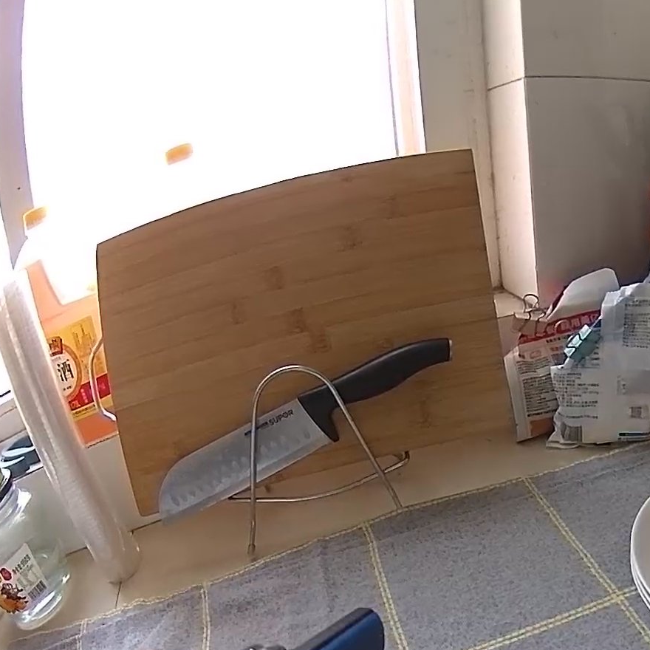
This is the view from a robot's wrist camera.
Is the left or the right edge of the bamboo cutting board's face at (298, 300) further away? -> left
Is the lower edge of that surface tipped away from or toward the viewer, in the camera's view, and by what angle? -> toward by 8°
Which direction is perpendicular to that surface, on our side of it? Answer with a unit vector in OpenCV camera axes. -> (-0.12, -0.09, -0.99)
